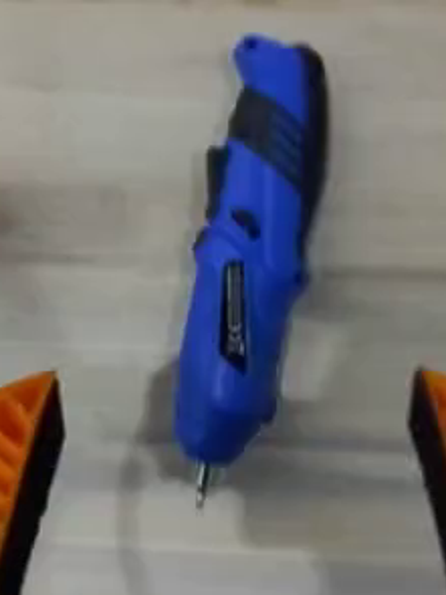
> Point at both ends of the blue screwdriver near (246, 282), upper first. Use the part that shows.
(295, 42) and (199, 507)
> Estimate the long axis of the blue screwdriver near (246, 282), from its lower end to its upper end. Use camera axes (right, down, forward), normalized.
x=0.20, y=-0.98, z=0.09
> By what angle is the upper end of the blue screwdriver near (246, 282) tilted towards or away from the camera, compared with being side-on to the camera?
7° away from the camera
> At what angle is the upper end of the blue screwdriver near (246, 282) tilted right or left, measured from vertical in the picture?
12° right
